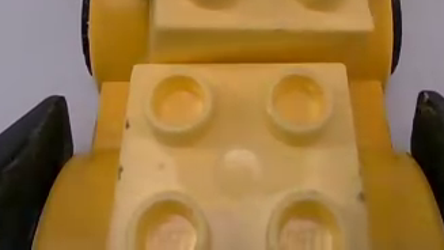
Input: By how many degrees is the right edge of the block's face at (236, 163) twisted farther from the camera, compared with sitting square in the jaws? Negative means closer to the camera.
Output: -1
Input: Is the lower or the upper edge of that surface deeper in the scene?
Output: upper
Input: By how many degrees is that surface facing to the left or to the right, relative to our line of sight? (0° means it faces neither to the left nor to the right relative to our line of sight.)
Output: left by 2 degrees
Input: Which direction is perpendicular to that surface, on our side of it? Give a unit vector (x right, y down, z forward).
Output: x=-0.05, y=-0.35, z=-0.94
